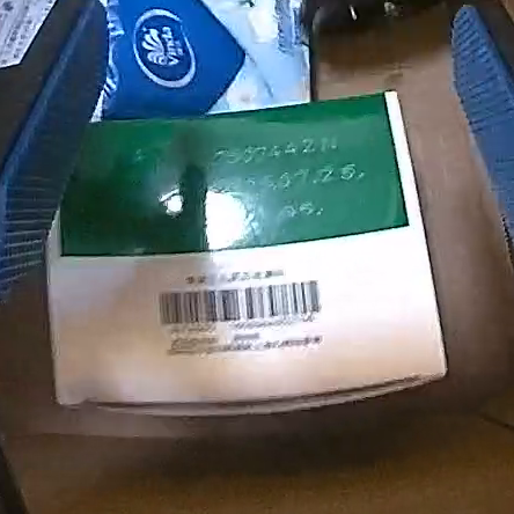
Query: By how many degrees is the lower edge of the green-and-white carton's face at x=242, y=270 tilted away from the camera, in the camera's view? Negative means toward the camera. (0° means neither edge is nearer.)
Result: -2
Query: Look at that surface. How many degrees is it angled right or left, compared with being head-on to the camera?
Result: 4° left
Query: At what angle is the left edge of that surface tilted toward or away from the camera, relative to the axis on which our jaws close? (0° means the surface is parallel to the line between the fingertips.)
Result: 1° away from the camera
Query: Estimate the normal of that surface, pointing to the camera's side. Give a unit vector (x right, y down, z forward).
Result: (-0.05, -0.05, -1.00)
